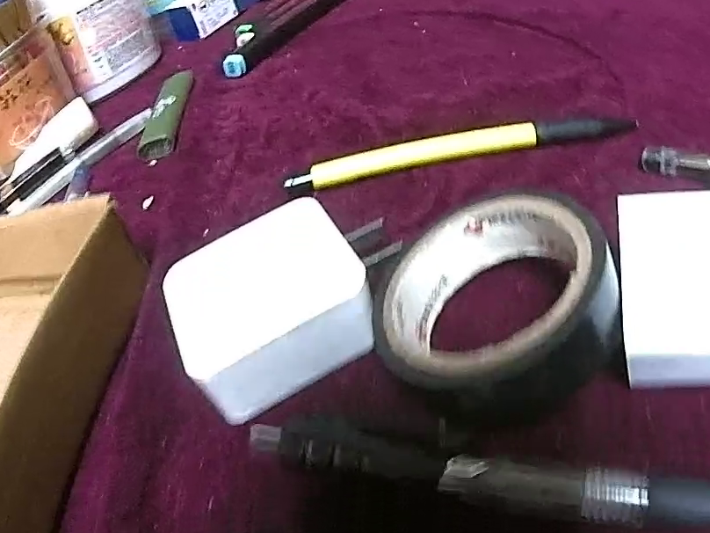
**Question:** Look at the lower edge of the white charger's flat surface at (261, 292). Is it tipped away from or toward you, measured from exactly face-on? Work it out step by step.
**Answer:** Normal (right, down, forward): (-0.19, -0.68, -0.71)
Result: toward me

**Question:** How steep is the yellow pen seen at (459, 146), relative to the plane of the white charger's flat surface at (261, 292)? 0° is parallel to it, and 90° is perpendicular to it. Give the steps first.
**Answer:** Ends: right (636, 123); left (284, 186)
Axis, left to right (right, down, forward): (0.97, -0.24, -0.04)
Other normal: (-0.19, -0.68, -0.71)
Result: 0 degrees

